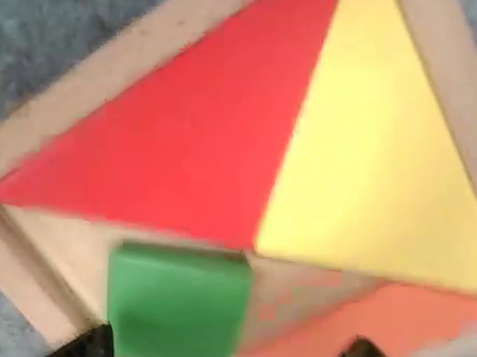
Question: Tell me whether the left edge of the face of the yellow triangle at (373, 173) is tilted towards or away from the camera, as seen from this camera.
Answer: towards

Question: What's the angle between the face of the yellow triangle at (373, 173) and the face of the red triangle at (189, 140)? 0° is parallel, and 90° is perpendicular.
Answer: 2 degrees

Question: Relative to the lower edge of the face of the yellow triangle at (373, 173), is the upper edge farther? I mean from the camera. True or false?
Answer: false

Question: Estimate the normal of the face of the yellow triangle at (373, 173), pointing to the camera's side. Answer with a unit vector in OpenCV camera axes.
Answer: [0.18, 0.32, -0.93]

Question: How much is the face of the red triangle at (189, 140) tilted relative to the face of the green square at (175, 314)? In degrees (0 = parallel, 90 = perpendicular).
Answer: 5 degrees

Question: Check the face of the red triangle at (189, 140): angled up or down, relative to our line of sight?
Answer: down

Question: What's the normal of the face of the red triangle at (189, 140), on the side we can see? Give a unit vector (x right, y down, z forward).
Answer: [0.17, 0.28, -0.94]

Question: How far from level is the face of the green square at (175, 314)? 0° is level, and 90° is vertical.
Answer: 6 degrees

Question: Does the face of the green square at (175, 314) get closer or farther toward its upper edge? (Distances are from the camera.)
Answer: closer

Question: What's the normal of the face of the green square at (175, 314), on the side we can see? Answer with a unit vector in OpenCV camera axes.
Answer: [0.10, 0.32, -0.94]

